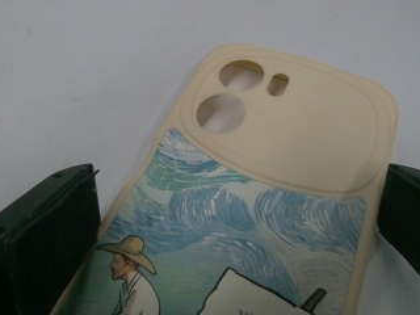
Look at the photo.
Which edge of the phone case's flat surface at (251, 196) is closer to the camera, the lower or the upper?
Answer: the lower edge
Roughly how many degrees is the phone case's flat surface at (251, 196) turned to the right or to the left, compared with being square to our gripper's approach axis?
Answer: 3° to the left
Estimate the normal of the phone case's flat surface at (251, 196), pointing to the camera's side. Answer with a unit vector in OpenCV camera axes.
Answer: x=-0.03, y=-0.45, z=-0.89
